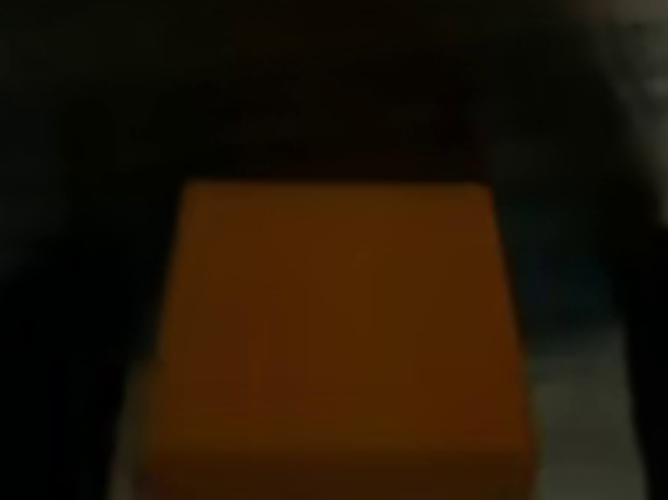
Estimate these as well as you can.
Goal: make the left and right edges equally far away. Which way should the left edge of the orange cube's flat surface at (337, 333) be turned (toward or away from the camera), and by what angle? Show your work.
Normal (right, down, forward): [0.02, -0.67, -0.74]
Result: turn it away from the camera by 1 degree

